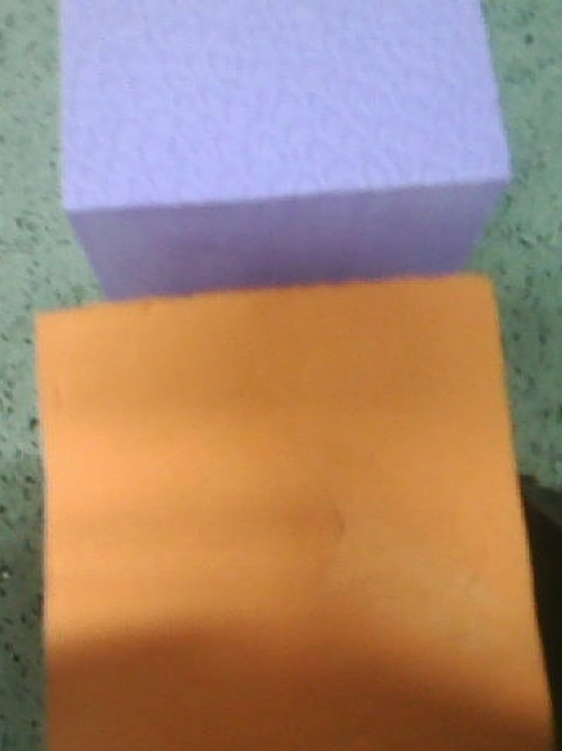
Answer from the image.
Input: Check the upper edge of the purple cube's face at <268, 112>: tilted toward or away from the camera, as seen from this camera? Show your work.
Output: Normal (right, down, forward): x=0.01, y=-0.26, z=-0.96
Result: away from the camera
